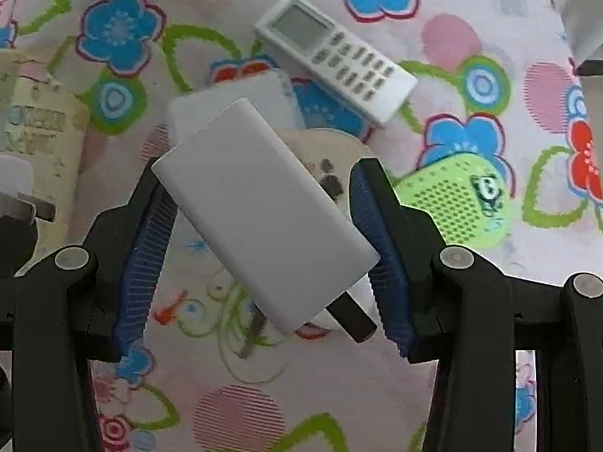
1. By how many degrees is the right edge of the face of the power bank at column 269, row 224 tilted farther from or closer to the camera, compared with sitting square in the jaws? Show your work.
Normal (right, down, forward): (0.02, 0.04, -1.00)
Line between the fingertips: (1.00, -0.01, 0.09)
Result: Closer by 4 degrees.
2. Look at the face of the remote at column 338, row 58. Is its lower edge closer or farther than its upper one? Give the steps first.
Normal (right, down, forward): (0.04, -0.13, -0.99)
Result: Closer.
